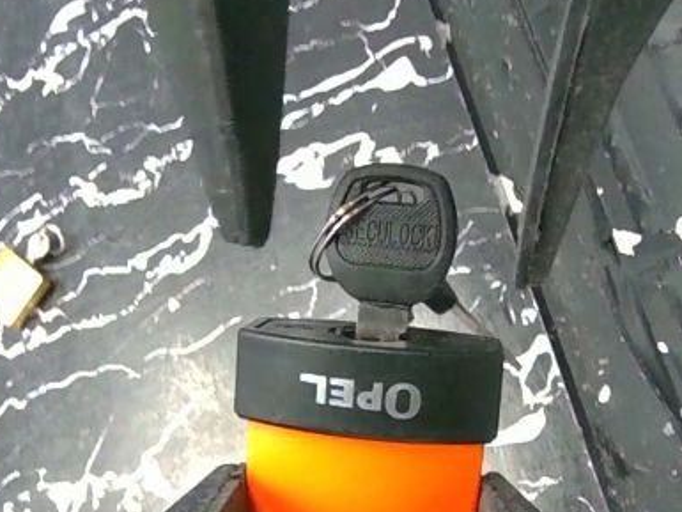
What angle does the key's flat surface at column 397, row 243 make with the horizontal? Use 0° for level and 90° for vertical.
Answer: 22°
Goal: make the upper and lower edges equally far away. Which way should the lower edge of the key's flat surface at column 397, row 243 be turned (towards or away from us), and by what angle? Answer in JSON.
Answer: {"turn": "away", "degrees": 7}
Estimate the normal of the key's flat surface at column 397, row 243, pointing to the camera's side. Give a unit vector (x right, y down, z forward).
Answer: [-0.09, -0.11, -0.99]
